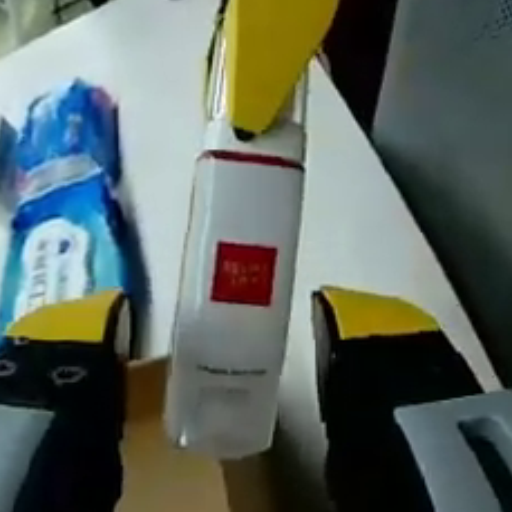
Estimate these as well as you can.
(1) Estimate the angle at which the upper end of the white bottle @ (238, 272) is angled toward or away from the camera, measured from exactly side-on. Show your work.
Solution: Ends: upper (262, 84); lower (210, 456)
Axis, lower to upper (right, down, forward): [0.13, -0.99, -0.04]
Result: 5 degrees toward
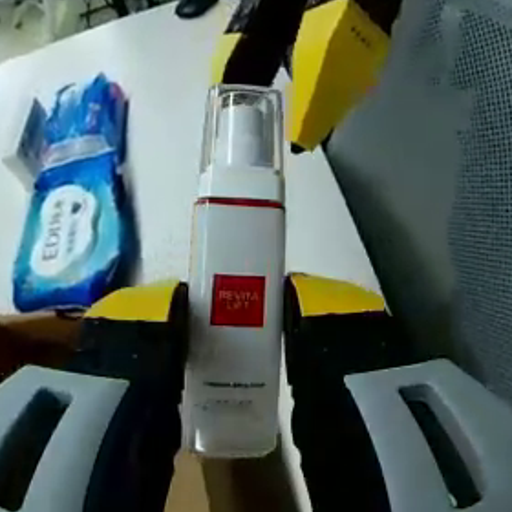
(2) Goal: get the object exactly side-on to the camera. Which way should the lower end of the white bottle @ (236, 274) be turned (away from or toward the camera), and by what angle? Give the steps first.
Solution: Ends: lower (224, 457); upper (247, 86)
Axis, upper to lower (right, down, forward): [-0.04, 0.99, -0.14]
Result: turn it 7 degrees away from the camera
